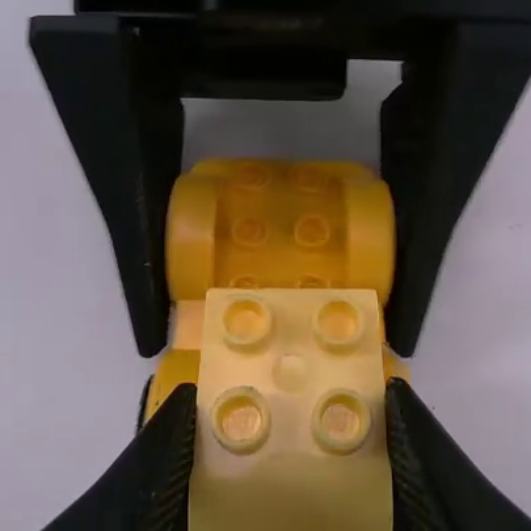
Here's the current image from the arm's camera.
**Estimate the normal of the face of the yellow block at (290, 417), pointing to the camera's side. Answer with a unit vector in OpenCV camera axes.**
[-0.05, -0.40, -0.92]

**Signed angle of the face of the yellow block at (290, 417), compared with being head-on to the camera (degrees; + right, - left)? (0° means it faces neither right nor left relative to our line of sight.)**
0

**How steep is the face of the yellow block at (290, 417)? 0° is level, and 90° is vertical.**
1 degree

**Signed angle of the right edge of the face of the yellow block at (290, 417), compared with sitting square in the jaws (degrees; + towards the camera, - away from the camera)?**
0

